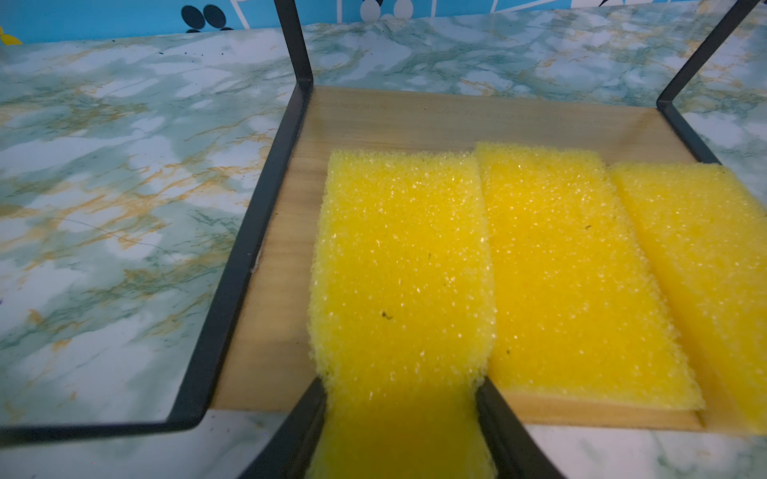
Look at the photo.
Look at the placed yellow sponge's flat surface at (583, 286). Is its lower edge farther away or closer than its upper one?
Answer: Closer.
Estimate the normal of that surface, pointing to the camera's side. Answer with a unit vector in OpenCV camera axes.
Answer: [-0.01, -0.48, -0.87]
